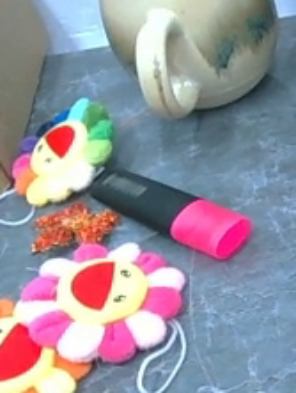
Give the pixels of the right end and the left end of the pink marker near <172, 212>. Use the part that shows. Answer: <246, 243> and <93, 180>
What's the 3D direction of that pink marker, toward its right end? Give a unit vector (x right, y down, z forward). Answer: x=0.61, y=0.25, z=-0.75
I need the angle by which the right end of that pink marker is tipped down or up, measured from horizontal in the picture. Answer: 22 degrees down
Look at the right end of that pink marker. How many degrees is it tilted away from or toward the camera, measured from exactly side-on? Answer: 48 degrees toward
